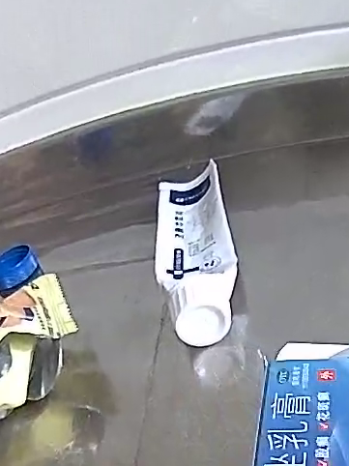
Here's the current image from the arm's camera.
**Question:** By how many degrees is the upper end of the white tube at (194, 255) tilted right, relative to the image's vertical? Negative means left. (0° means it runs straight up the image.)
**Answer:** -5

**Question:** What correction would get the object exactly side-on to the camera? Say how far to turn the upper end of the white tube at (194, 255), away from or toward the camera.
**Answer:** Turn it toward the camera by 67°.

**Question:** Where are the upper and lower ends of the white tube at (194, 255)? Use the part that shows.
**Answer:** (186, 163) and (203, 347)

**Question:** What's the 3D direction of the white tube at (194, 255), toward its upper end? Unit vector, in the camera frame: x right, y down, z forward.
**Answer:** x=-0.02, y=-0.40, z=0.92

